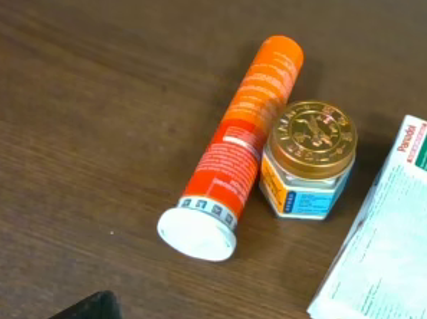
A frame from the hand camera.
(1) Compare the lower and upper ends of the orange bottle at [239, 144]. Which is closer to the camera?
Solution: The lower end.
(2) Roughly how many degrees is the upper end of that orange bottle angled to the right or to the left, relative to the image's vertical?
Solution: 24 deg to the right.
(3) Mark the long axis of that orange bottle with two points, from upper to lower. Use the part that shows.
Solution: [288, 38] and [189, 255]
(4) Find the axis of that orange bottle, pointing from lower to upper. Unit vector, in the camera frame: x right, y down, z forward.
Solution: [0.35, -0.74, 0.58]
